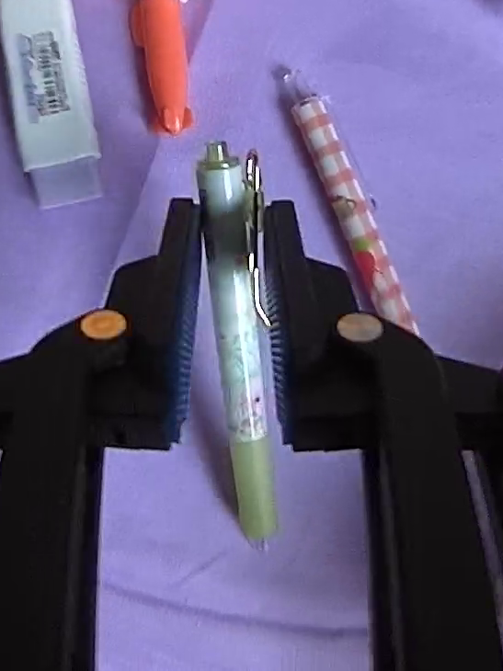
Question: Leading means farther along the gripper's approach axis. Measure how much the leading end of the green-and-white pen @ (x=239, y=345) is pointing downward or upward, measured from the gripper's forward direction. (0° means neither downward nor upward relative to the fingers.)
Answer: 75 deg up

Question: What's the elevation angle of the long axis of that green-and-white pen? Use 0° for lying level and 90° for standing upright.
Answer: 22 deg

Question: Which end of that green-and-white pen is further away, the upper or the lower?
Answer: Lower

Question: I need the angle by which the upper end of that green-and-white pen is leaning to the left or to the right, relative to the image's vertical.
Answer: 6 deg left

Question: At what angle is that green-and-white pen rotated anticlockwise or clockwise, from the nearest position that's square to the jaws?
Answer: 5 deg anticlockwise

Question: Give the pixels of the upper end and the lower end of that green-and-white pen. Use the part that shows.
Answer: (x=220, y=141) and (x=261, y=545)

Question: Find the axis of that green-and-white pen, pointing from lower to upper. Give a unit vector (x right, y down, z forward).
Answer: (-0.08, -0.89, -0.45)

